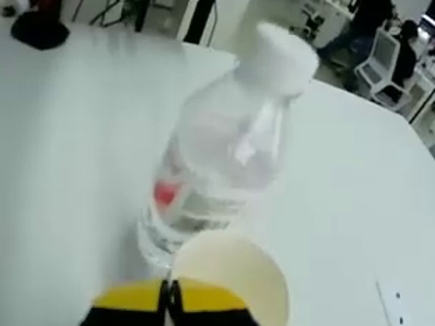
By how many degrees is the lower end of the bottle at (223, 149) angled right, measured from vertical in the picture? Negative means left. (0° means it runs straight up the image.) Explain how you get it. Ends: lower (143, 259); upper (296, 37)
Result: -35
